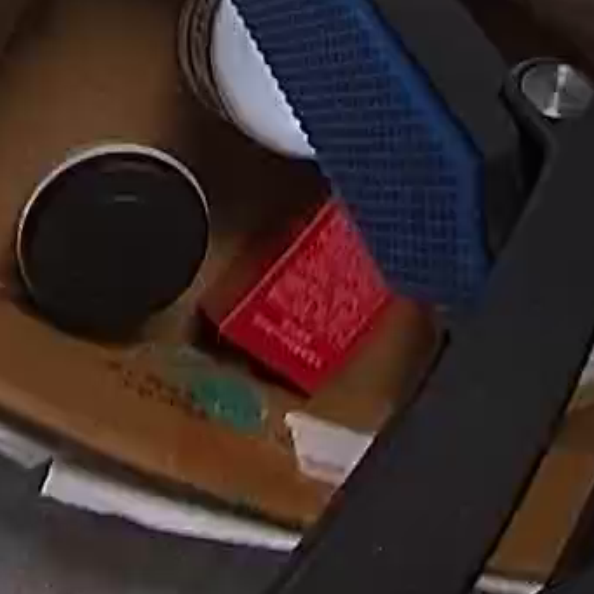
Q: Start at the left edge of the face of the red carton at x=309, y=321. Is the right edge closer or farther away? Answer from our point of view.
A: Farther away
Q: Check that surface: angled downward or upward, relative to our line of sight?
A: Downward
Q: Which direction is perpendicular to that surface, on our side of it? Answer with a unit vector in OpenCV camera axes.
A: x=0.27, y=0.25, z=-0.93
